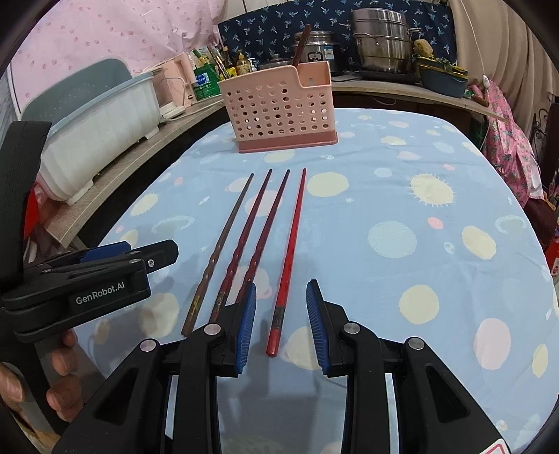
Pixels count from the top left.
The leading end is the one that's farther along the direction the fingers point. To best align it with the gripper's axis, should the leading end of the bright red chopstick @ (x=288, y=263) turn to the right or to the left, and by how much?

turn it 12° left

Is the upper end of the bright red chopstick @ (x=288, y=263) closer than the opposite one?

nope

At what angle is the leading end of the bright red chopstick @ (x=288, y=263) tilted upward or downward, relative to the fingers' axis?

33° up

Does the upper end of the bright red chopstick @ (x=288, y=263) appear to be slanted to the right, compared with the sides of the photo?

yep

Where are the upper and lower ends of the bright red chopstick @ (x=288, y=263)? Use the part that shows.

(x=305, y=168) and (x=270, y=357)

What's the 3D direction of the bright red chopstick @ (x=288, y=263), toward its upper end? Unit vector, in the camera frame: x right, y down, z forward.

[0.17, -0.71, 0.68]

